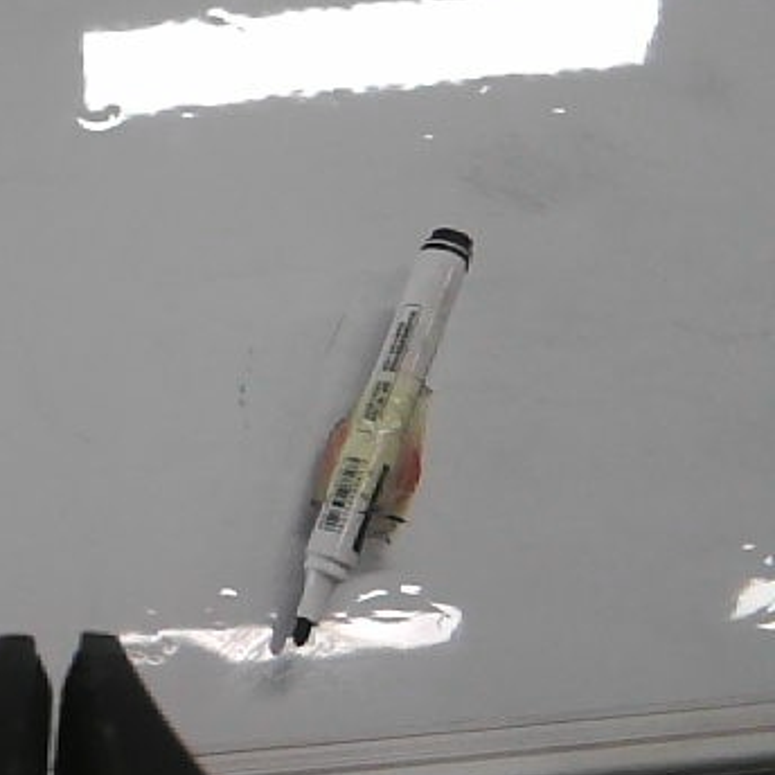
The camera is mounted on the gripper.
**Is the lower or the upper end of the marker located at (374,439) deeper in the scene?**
Upper.

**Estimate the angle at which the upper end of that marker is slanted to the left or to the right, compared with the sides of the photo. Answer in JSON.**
{"direction": "right", "degrees": 21}

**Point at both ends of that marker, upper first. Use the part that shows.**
(456,230) and (295,643)

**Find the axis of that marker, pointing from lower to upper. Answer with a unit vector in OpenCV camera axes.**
[0.32, -0.87, 0.36]

